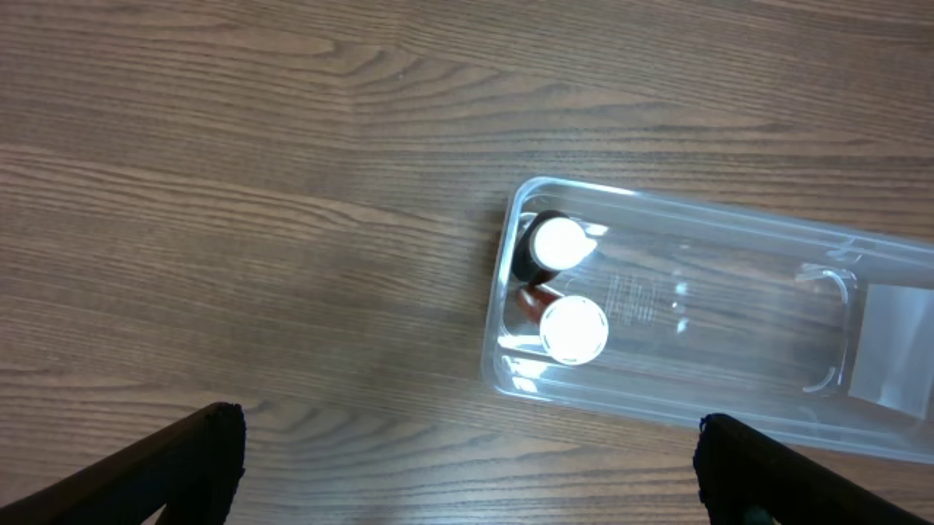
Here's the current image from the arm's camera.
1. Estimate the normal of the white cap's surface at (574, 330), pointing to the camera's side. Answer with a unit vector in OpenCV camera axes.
[-0.03, 0.07, -1.00]
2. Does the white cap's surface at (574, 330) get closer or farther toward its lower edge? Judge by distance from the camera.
farther
